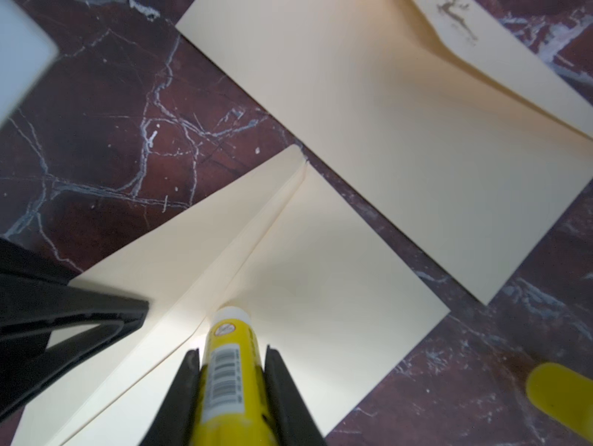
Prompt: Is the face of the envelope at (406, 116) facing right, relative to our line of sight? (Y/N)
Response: Y

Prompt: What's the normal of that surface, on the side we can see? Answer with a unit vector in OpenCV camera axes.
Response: x=0.23, y=0.04, z=-0.97

